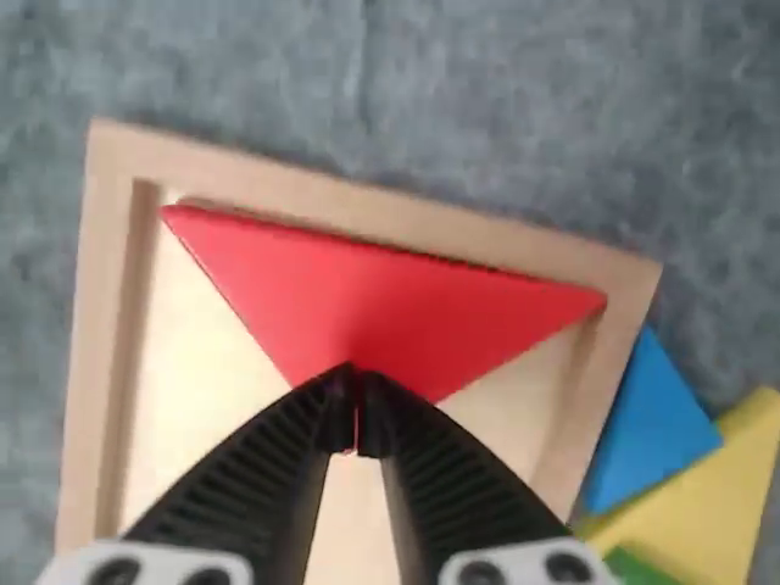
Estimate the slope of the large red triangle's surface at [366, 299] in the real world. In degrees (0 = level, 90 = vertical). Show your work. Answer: Normal (right, down, forward): [-0.02, 0.29, -0.96]
Up: [-0.01, 0.28, -0.96]
Result: 1°
